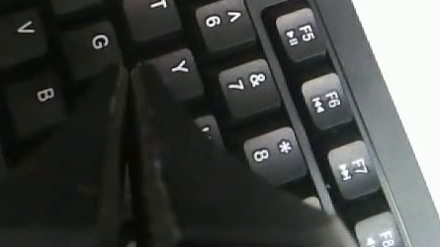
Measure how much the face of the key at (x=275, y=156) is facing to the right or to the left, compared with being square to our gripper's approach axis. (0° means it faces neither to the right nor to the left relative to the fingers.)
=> right by 1°
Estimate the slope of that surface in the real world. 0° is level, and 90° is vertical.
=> 2°
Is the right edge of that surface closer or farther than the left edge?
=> farther
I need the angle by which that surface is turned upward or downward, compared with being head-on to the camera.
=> down by 9°
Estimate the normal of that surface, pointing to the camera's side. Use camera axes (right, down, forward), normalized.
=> x=0.22, y=0.10, z=-0.97
